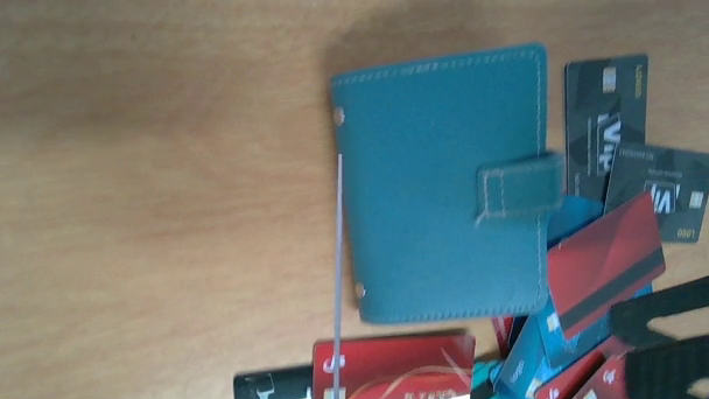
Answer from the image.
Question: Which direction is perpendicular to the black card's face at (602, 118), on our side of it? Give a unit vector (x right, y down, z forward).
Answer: x=0.36, y=0.05, z=-0.93

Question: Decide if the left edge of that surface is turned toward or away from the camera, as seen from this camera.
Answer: toward

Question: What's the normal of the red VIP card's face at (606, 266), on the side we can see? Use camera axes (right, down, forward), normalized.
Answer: x=0.38, y=-0.01, z=-0.92

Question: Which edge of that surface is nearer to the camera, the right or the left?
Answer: left

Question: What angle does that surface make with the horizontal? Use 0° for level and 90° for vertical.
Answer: 3 degrees

